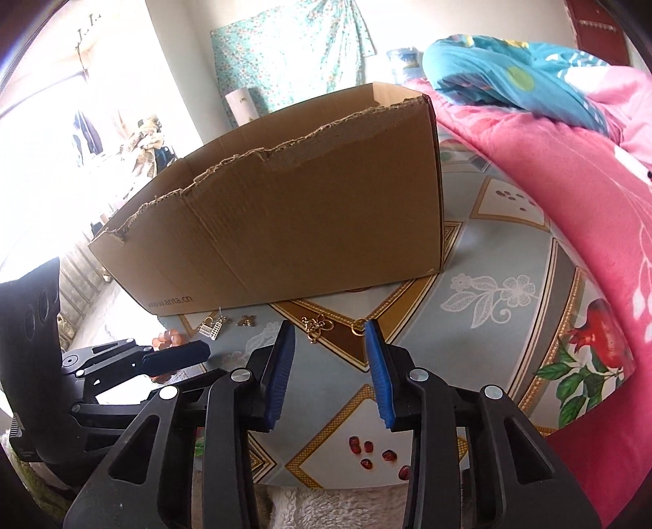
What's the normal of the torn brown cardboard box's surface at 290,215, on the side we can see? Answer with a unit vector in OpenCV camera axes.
x=-0.06, y=0.70, z=-0.71
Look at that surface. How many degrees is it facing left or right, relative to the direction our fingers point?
left by 3°
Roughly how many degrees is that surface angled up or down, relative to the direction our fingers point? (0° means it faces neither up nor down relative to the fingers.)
down by 31°
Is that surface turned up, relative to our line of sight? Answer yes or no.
no
